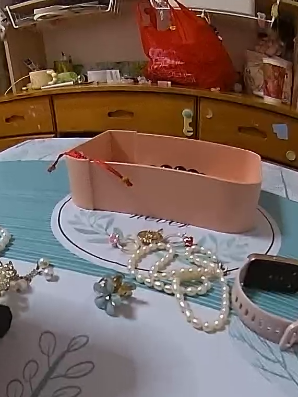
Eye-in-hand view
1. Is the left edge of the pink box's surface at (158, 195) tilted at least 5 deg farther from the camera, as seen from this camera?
yes
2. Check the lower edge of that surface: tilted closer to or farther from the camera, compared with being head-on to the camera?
farther from the camera
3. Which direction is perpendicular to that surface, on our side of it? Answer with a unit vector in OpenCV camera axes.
[-0.28, 0.40, -0.88]
